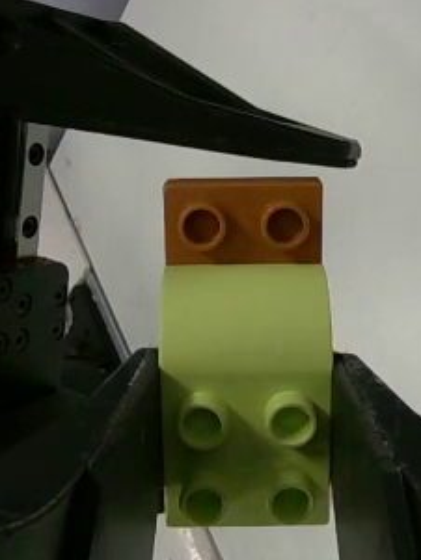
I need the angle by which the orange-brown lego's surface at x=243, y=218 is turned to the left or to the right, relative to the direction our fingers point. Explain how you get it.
Normal (right, down, forward): x=-0.03, y=0.17, z=-0.98
Fingers: x=0.04, y=-0.77, z=0.64
Result: 3 degrees right

